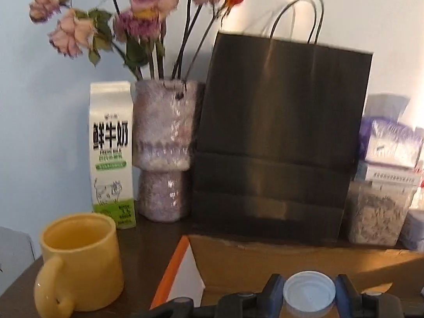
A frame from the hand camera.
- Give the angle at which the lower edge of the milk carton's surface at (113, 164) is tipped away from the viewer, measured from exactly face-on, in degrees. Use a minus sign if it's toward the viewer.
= 11
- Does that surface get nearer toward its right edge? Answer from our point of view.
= no
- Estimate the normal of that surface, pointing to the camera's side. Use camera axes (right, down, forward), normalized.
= x=0.45, y=0.19, z=-0.87
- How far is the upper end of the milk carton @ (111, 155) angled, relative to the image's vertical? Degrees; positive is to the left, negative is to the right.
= 0
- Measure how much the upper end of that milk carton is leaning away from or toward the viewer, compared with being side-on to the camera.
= toward the viewer by 9°
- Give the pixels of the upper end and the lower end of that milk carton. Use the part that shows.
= (115, 81) and (115, 229)
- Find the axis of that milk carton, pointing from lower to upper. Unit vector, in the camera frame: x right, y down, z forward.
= x=0.06, y=-0.98, z=-0.17
